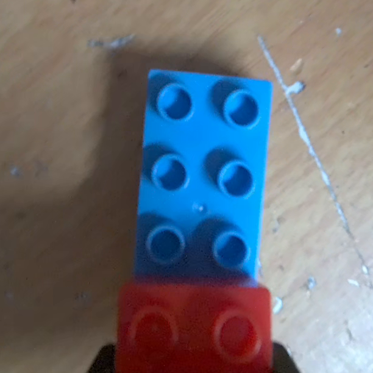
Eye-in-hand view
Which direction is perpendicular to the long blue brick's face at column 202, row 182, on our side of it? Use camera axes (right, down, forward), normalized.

[0.00, 0.06, -1.00]

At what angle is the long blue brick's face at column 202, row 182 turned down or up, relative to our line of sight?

down by 3 deg

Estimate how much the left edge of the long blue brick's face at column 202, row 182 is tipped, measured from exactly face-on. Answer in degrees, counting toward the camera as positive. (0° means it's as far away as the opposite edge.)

2

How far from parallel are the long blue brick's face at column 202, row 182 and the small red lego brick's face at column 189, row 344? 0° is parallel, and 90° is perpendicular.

2 deg

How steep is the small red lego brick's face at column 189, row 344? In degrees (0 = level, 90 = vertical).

7 deg

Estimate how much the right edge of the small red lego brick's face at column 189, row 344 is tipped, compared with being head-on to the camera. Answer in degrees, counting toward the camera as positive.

-2

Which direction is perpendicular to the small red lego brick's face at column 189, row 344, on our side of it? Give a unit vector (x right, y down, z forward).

[0.03, 0.04, -1.00]

